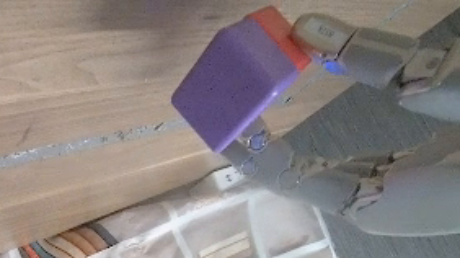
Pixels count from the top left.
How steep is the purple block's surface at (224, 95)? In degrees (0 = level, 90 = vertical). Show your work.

Normal (right, down, forward): [-0.18, 0.24, -0.95]
Up: [0.50, 0.84, -0.24]
Result: 70°

